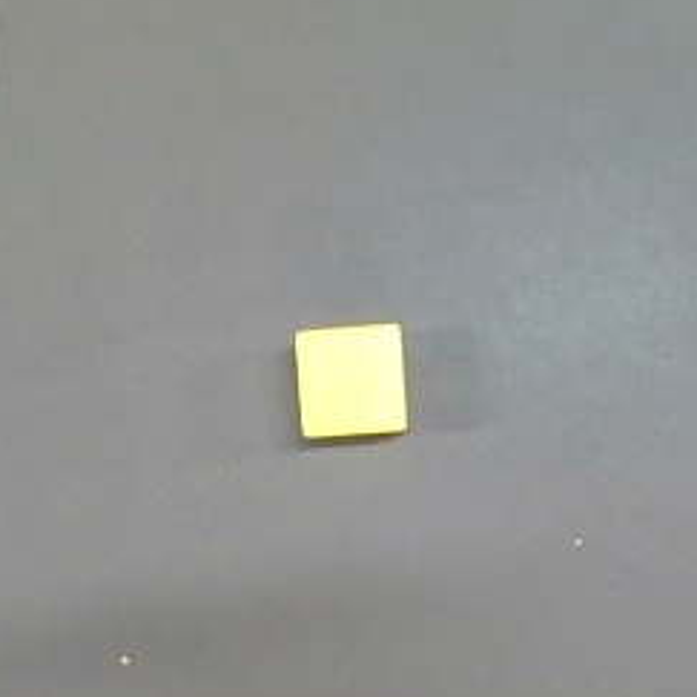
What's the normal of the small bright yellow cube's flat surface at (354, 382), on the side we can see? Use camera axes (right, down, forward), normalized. x=-0.08, y=-0.02, z=-1.00
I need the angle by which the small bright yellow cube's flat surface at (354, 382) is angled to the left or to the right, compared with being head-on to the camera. 4 degrees left.
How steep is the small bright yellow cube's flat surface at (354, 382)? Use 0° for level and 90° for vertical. 3 degrees.
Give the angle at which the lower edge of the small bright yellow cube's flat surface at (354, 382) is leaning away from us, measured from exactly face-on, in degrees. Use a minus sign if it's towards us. 0
